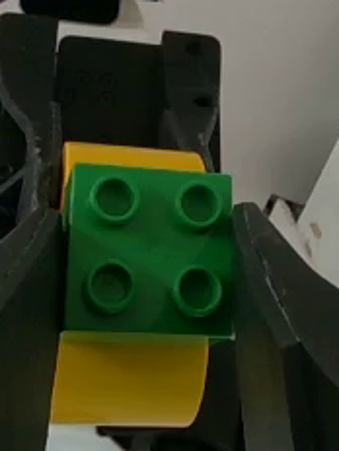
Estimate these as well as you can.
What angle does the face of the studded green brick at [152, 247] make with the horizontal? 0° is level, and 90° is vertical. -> 83 degrees
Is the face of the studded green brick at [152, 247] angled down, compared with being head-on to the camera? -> no
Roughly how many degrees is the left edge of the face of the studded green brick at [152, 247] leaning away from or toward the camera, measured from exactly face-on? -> toward the camera by 7 degrees
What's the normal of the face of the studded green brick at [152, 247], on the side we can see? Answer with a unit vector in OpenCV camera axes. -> [0.15, -0.21, -0.97]
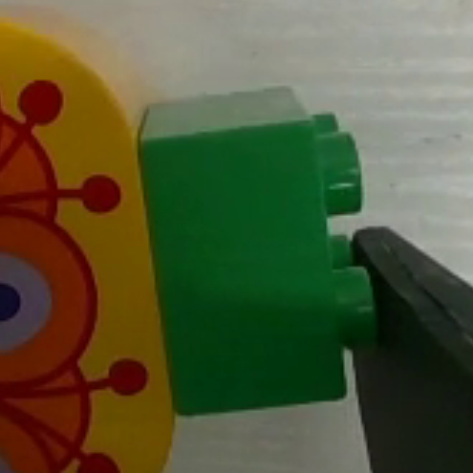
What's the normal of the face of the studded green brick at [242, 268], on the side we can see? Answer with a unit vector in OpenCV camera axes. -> [0.04, 0.25, -0.97]
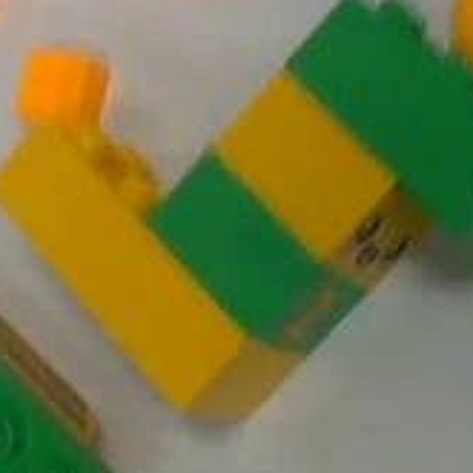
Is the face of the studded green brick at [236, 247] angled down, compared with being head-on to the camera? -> no
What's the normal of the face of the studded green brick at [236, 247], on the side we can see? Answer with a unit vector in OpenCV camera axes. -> [-0.39, -0.20, -0.90]
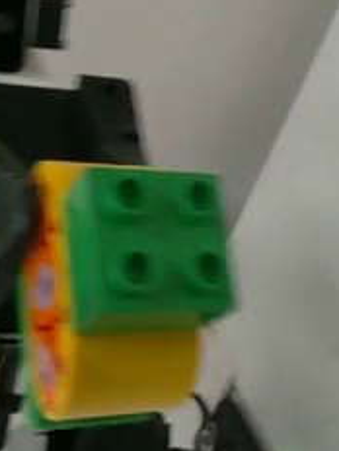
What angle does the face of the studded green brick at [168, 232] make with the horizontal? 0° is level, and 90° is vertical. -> 87 degrees
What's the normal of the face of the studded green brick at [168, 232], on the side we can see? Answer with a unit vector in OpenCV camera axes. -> [0.33, -0.16, -0.93]
